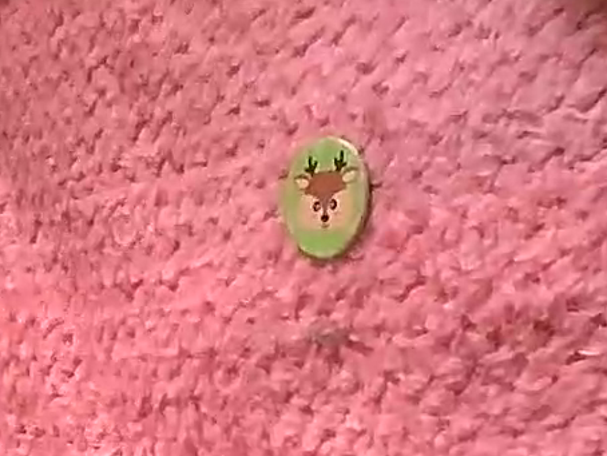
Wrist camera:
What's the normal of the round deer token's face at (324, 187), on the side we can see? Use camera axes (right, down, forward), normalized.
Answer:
(-0.61, -0.13, -0.78)
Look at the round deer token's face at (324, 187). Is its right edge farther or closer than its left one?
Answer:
Closer
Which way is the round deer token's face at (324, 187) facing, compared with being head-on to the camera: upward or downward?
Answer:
Up
